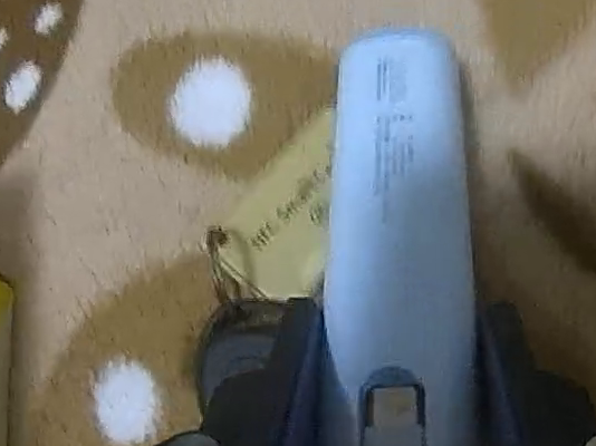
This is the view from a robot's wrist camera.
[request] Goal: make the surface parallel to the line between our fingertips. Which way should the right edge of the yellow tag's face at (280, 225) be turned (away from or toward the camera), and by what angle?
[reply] Turn it 12 degrees away from the camera
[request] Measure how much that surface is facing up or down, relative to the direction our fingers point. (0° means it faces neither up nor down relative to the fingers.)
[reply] 43 degrees up
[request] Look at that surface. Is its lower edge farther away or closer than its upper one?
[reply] Closer
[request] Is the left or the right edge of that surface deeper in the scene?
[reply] The left edge
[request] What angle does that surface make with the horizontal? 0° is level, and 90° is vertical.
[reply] 2 degrees
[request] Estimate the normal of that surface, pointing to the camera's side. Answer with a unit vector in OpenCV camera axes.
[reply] x=-0.34, y=-0.36, z=-0.87
